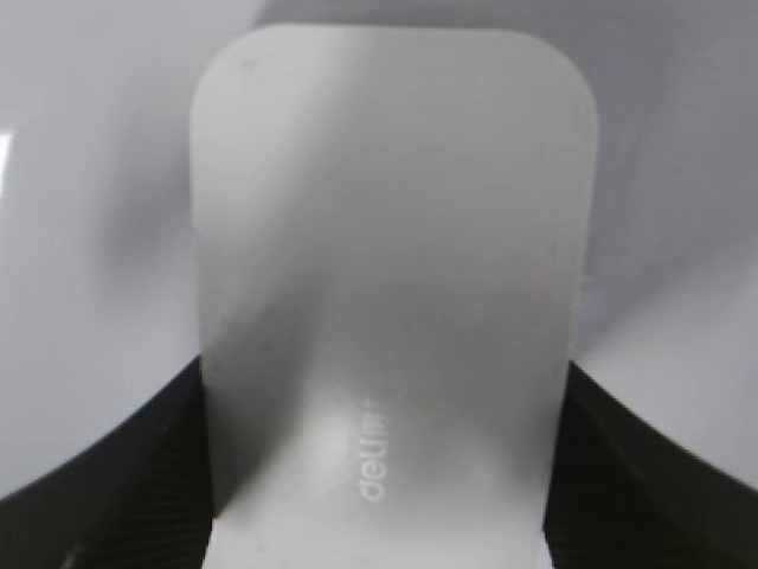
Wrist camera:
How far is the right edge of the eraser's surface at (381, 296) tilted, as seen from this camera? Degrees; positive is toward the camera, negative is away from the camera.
4

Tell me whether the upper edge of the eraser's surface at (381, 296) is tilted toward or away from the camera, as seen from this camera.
toward the camera

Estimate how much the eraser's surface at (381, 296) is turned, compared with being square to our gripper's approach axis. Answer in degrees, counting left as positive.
6

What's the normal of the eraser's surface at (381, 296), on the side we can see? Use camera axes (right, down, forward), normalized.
(-0.08, 0.26, -0.96)

